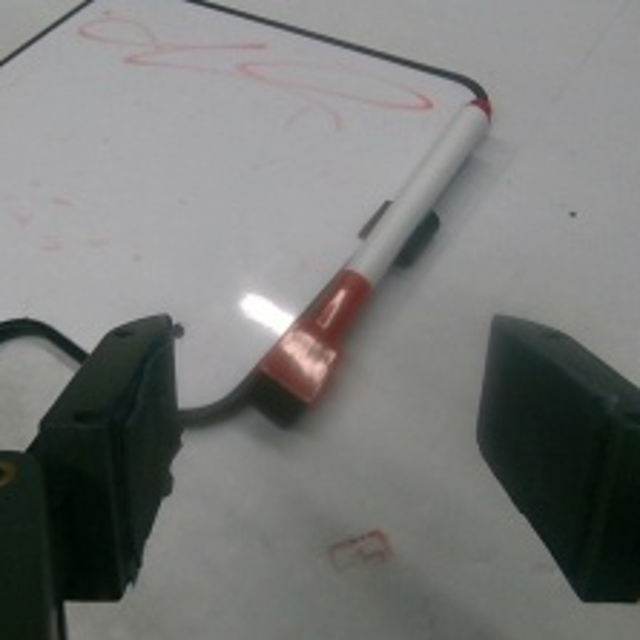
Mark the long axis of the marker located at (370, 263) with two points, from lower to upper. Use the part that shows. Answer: (263, 410) and (489, 100)
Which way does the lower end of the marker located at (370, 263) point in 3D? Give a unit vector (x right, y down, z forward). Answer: x=-0.52, y=0.71, z=-0.48
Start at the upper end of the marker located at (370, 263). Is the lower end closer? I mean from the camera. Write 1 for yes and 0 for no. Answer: 1
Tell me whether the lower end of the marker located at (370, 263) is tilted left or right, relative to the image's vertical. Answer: left
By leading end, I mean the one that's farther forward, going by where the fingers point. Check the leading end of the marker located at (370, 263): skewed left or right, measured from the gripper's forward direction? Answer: right
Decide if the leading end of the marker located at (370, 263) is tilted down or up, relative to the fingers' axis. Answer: up
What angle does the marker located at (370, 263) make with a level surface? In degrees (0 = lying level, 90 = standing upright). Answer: 3°
